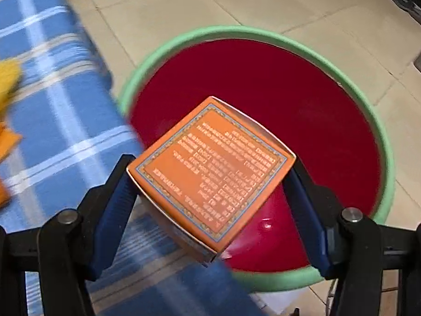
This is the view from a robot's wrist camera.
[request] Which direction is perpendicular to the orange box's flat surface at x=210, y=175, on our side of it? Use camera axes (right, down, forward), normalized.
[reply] [0.05, -0.45, -0.89]
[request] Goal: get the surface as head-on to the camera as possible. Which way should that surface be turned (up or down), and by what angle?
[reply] Turn it 23 degrees down.
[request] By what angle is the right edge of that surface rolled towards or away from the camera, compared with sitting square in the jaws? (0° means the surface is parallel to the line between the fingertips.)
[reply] 2 degrees away from the camera.
